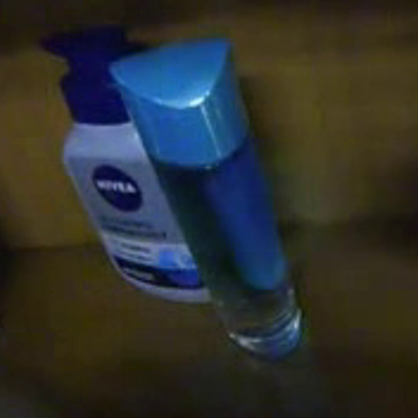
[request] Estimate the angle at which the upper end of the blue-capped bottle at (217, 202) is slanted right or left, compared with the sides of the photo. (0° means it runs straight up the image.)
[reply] 19° left
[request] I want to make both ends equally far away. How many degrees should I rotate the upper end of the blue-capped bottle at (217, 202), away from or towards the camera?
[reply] turn it 39° away from the camera
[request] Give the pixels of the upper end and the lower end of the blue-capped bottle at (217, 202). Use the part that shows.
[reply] (167, 46) and (274, 356)
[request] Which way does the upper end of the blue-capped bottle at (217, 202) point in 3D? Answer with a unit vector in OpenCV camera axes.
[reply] [-0.25, -0.76, -0.60]
